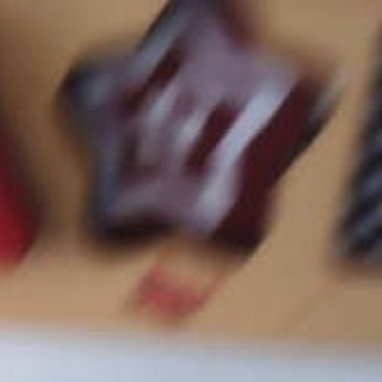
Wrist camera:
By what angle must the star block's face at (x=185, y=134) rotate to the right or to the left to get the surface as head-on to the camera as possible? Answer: turn it left by 3 degrees
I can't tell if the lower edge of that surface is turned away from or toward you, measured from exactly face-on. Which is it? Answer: away
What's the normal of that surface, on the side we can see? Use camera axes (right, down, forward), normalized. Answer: (0.05, 0.29, -0.96)
